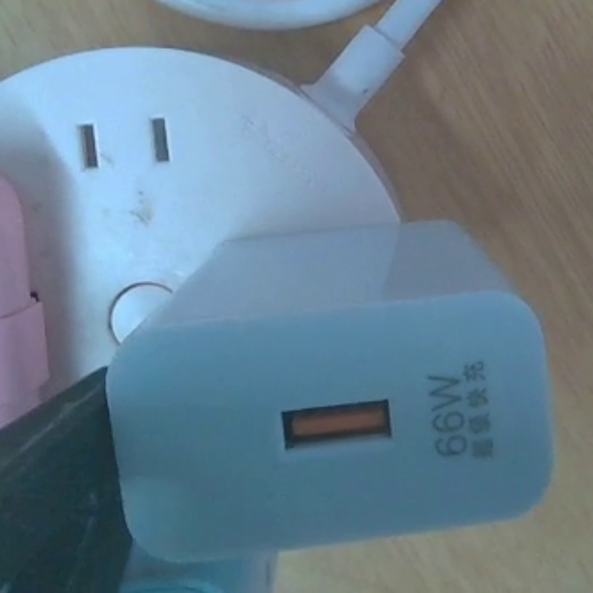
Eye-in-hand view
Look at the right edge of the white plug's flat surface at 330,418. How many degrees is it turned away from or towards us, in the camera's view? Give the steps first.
Normal (right, down, forward): [-0.09, 0.26, -0.96]
Result: 3° towards
